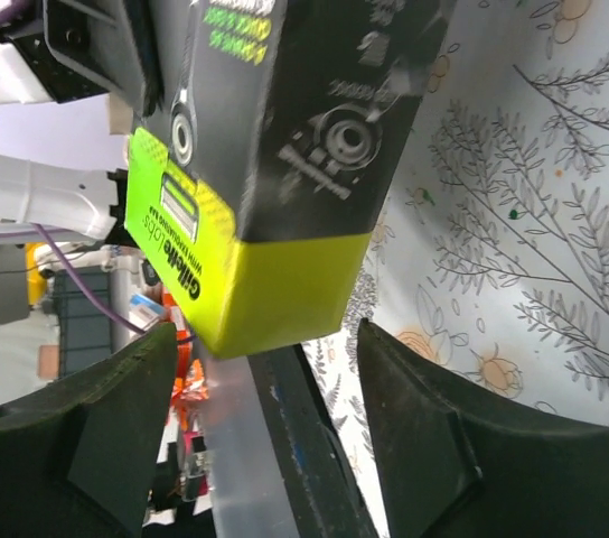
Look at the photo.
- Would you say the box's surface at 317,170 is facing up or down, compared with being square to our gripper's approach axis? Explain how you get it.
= Normal (right, down, forward): x=0.40, y=0.52, z=-0.75
Fingers: x=-0.04, y=-0.76, z=0.65
Result: Up
